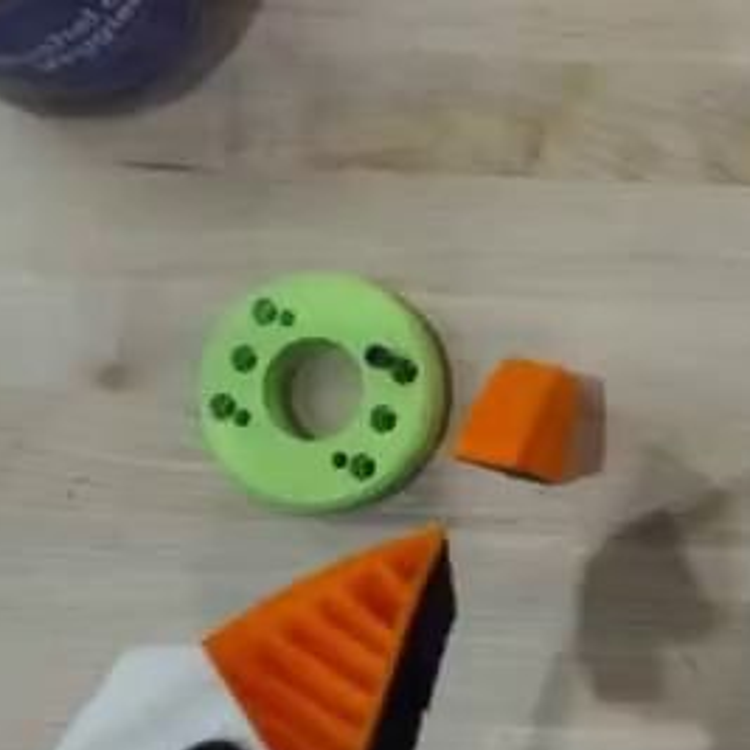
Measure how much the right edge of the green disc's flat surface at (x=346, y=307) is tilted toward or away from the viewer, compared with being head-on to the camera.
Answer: 21° toward the viewer
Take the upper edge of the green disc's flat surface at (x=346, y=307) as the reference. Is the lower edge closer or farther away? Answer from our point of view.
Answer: closer
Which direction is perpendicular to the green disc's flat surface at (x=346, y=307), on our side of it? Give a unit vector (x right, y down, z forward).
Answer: (-0.32, -0.15, -0.93)
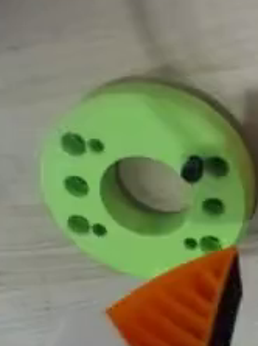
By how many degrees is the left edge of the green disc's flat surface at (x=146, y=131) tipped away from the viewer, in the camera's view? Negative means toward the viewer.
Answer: 18
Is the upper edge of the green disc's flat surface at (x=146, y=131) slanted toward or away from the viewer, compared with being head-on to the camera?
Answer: toward the viewer
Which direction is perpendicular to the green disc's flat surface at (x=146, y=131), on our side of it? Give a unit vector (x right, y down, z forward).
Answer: (-0.31, 0.43, -0.85)
